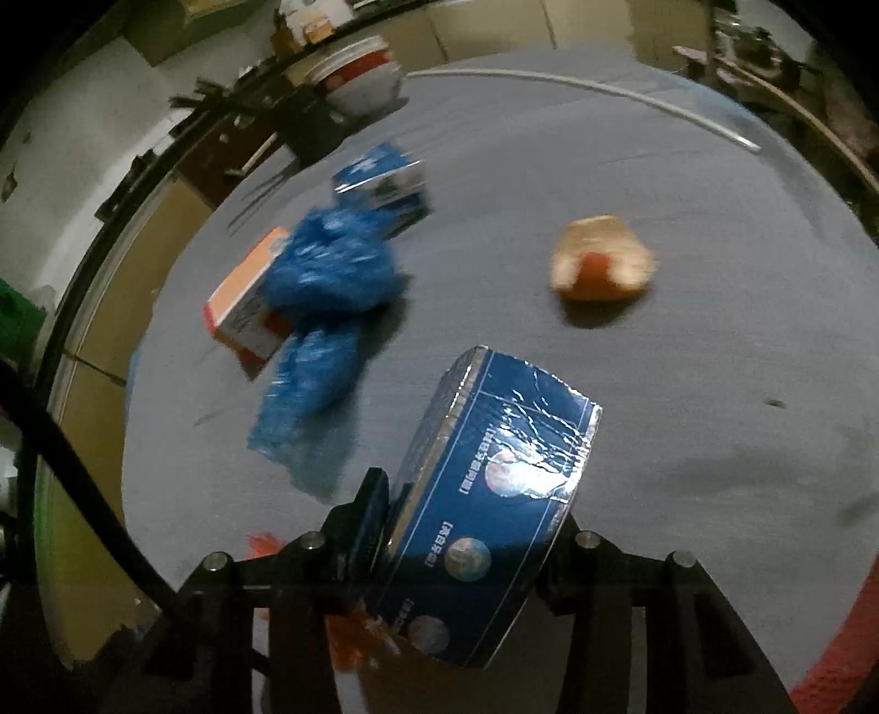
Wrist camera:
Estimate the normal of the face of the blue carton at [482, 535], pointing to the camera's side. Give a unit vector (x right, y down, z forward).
x=0.02, y=-0.33, z=-0.94
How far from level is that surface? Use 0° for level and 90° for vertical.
23°
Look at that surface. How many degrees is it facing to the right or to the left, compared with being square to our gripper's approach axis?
To the right by 2°
